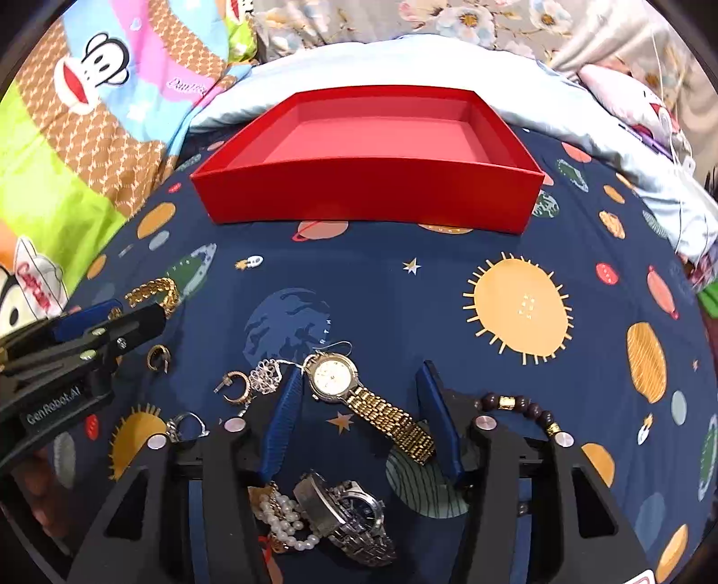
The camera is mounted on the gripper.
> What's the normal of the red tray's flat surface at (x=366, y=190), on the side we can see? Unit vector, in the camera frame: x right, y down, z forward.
x=-0.19, y=0.81, z=-0.56
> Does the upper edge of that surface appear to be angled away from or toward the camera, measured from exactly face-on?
toward
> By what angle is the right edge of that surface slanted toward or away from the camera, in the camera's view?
12° toward
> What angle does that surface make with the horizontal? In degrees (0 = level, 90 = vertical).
90°
